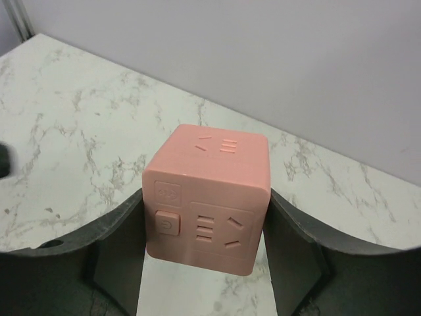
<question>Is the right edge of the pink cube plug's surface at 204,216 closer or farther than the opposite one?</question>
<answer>Closer</answer>
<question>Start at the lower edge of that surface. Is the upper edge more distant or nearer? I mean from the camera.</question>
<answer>Nearer</answer>
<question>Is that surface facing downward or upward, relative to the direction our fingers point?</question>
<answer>Up</answer>
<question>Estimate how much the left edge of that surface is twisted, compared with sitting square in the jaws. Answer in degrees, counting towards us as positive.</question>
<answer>-8</answer>
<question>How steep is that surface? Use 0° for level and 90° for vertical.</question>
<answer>62 degrees</answer>
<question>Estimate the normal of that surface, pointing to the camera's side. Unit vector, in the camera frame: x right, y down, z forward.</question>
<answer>(-0.13, 0.42, -0.90)</answer>
